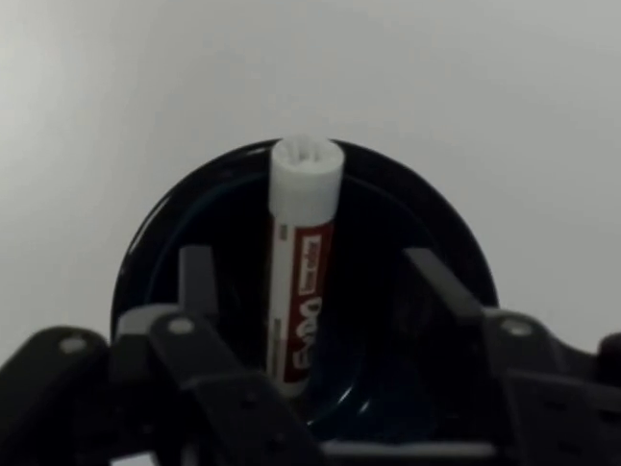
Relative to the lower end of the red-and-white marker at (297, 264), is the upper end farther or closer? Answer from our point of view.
closer
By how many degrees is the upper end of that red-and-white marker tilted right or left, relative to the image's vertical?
8 deg right
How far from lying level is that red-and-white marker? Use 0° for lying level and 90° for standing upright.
44 deg
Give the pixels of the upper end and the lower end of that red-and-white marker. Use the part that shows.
(315, 136) and (280, 395)
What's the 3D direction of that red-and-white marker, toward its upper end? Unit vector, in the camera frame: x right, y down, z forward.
[0.12, -0.81, -0.58]
